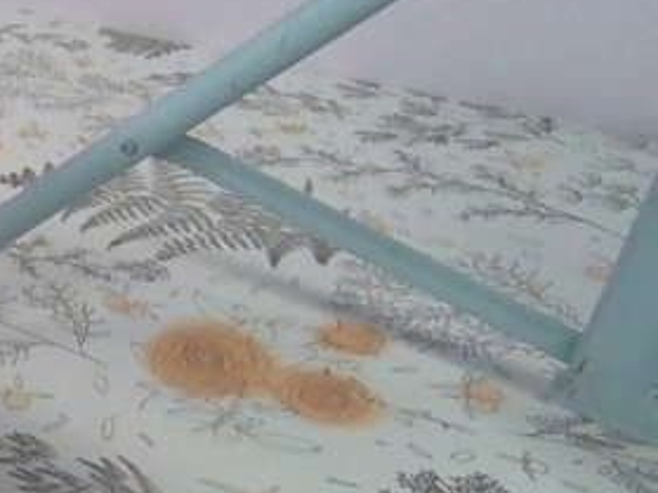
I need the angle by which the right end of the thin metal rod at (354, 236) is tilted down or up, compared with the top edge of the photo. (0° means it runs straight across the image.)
27 deg down
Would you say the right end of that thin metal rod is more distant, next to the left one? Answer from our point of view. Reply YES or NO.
YES
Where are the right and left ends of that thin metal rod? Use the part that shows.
(576, 350) and (170, 141)
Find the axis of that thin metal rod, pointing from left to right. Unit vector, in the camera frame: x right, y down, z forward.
[0.82, 0.51, 0.27]
